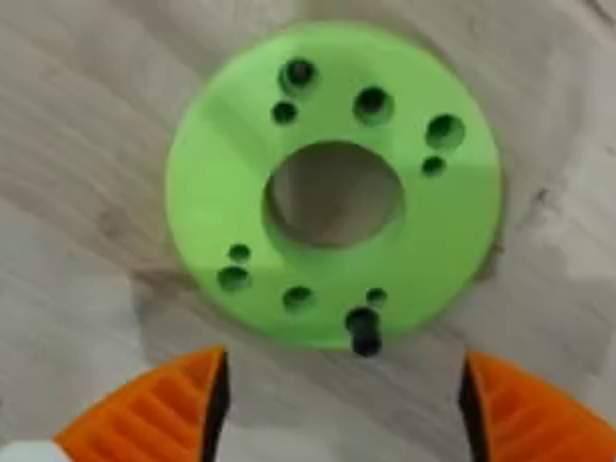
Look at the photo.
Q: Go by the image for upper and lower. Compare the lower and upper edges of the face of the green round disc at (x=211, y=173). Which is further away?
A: lower
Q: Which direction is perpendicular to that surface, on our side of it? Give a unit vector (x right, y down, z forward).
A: (0.05, 0.44, -0.90)
